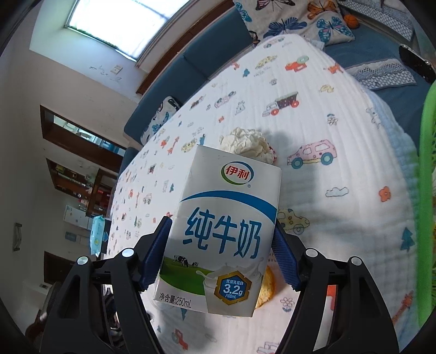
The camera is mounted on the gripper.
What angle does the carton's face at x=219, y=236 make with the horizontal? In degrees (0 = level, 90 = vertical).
50 deg
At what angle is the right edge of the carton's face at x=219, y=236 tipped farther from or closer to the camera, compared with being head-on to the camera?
Farther from the camera by 7 deg
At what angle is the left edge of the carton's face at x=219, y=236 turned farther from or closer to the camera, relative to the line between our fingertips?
Closer to the camera by 6 deg
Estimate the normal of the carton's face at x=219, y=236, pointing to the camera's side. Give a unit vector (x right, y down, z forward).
[0.10, -0.34, -0.94]
